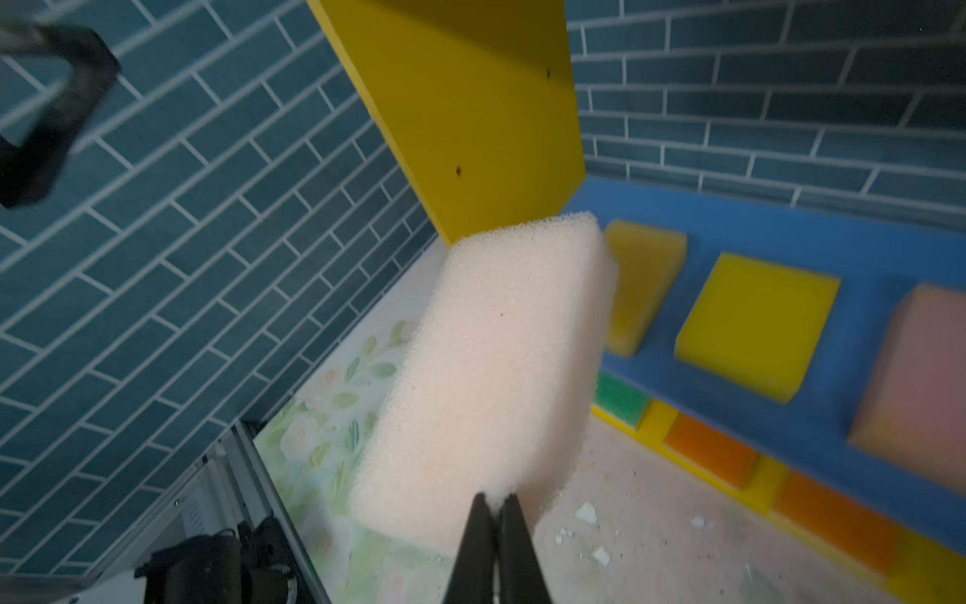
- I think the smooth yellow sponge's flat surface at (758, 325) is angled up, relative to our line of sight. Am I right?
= yep
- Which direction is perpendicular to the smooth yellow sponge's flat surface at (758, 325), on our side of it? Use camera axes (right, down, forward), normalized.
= (-0.37, -0.58, -0.72)
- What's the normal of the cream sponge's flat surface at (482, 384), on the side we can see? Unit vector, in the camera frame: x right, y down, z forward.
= (-0.54, -0.54, -0.65)
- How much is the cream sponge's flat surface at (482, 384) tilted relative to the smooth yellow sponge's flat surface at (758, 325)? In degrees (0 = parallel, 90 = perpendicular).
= 11°
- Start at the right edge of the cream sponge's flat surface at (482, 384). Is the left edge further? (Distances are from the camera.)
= yep
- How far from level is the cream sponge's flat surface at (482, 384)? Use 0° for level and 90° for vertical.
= 12°
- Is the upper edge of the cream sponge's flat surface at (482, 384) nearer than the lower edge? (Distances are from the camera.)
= nope
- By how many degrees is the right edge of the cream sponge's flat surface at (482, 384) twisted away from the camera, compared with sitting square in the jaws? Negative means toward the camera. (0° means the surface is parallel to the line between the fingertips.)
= -32
